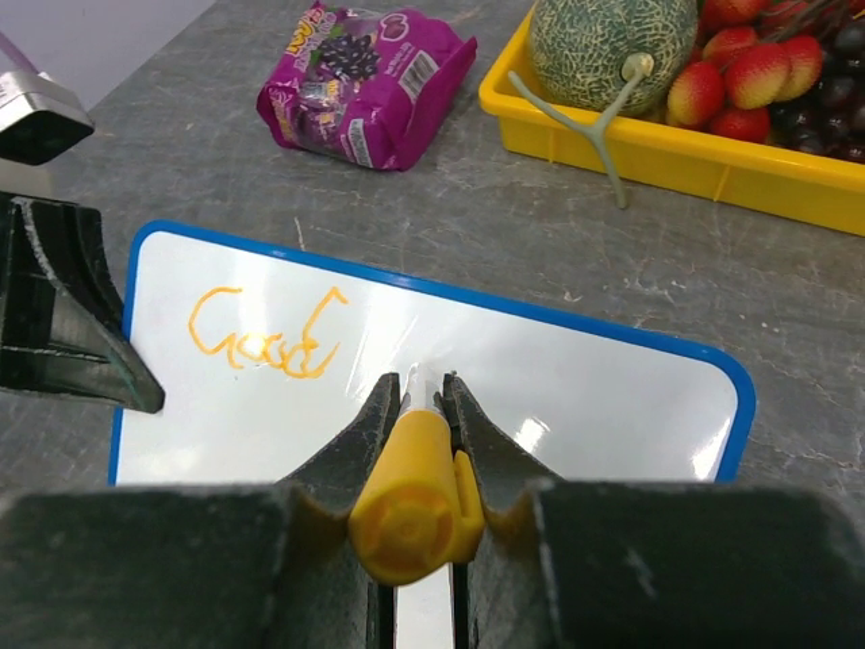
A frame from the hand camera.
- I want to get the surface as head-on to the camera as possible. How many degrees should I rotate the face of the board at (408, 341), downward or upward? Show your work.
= Normal (right, down, forward): (-0.33, 0.07, -0.94)
Result: turn it upward by 6°
